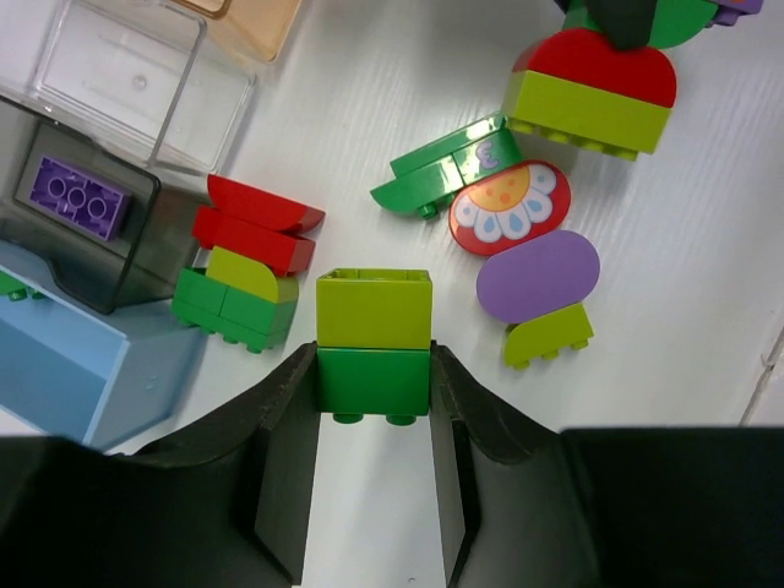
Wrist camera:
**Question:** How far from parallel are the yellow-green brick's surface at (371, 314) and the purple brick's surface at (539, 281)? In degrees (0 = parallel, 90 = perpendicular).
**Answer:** 10°

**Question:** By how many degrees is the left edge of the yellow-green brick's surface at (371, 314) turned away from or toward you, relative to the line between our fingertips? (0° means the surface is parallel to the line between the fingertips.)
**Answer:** 2° away

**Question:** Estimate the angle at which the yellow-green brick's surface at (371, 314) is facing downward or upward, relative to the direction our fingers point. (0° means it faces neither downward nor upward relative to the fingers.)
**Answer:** 40° up

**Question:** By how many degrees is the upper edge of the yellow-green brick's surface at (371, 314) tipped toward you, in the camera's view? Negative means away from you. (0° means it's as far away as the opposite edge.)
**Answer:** 13

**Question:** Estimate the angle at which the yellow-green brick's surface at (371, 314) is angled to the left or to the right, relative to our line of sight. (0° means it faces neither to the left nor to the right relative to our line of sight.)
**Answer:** 5° left

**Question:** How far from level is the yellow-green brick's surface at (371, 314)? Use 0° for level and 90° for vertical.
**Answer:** 11°

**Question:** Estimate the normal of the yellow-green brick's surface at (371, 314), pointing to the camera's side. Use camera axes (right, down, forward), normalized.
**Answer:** x=-0.04, y=0.18, z=-0.98

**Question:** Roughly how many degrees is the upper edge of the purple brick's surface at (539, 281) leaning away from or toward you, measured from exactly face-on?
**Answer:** 2° toward

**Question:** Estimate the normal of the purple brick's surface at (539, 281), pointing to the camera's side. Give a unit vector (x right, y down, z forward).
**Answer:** x=-0.19, y=0.07, z=-0.98

